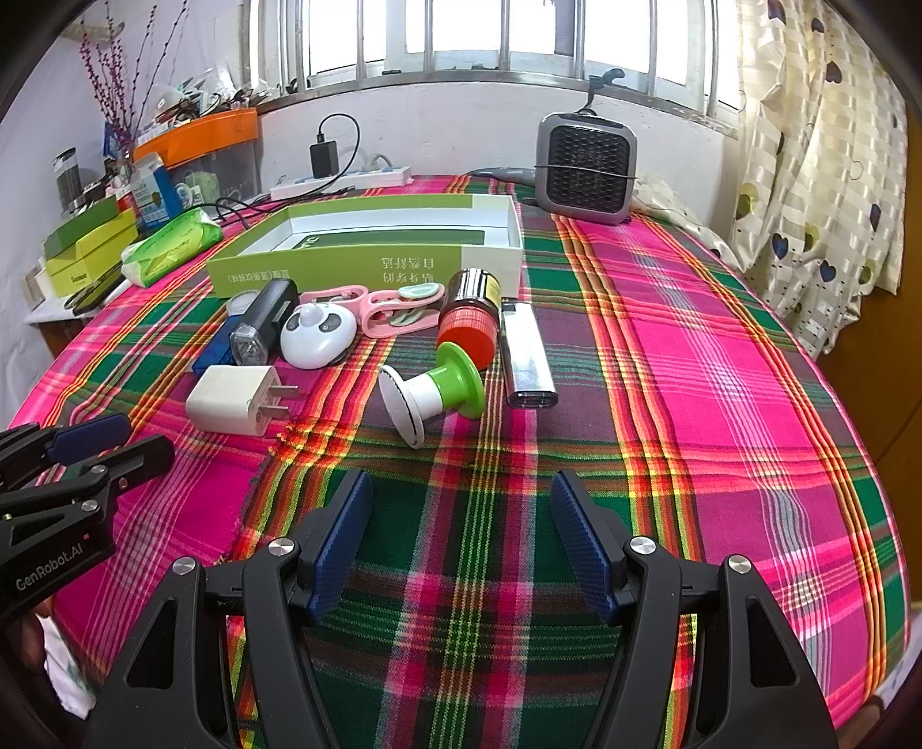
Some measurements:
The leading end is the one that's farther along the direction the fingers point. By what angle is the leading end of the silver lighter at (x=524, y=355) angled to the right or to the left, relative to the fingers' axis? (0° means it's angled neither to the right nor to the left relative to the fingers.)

1 degree right

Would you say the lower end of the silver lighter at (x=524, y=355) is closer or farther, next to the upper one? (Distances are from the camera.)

Closer

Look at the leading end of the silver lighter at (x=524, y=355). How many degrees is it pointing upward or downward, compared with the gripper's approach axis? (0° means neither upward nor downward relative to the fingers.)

30 degrees up

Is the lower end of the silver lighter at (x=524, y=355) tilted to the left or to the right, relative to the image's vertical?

Right

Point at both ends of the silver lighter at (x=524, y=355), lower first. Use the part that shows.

(x=535, y=410) and (x=512, y=300)

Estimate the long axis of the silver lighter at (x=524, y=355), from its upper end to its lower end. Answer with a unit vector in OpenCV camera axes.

x=0.00, y=0.68, z=-0.73

